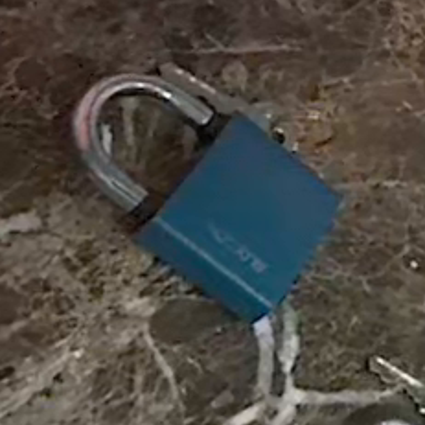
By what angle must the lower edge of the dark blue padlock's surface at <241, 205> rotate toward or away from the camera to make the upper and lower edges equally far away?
turn it 24° away from the camera

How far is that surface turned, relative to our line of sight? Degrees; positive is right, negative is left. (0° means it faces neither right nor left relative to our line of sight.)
31

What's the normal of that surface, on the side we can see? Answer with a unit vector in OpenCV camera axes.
[0.47, -0.35, -0.81]

